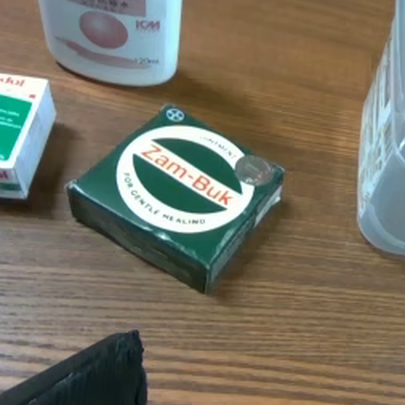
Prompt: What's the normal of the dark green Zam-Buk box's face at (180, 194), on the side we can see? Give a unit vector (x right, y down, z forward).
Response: [0.09, -0.53, -0.84]

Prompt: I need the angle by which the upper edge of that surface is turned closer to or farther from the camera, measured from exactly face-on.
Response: 33 degrees farther

